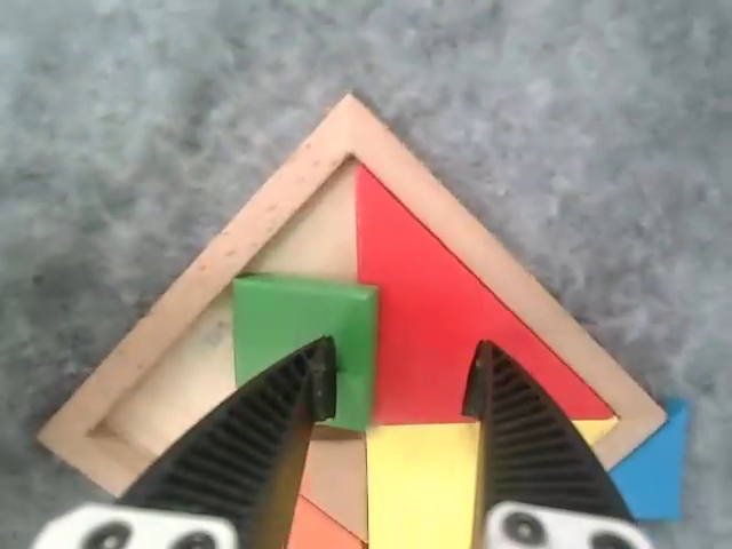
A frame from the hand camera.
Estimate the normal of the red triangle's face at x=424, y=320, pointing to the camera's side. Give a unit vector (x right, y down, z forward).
[0.02, 0.22, -0.98]
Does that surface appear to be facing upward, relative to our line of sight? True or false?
false
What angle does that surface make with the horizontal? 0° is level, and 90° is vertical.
2°
